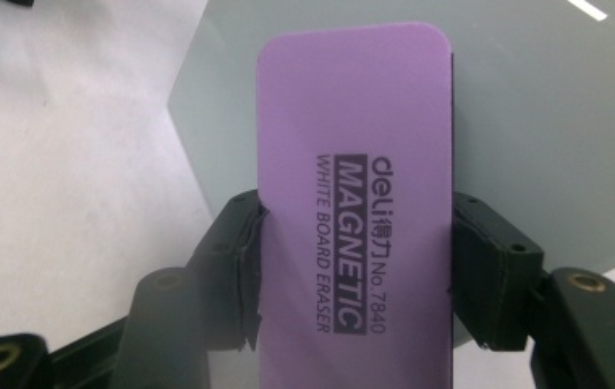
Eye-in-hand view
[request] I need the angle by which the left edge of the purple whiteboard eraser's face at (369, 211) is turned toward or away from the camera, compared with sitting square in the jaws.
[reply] 13° away
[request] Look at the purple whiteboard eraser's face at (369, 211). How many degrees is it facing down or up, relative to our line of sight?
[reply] 3° down
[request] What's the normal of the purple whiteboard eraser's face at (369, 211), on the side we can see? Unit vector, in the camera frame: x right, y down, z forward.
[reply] (-0.25, 0.00, -0.97)
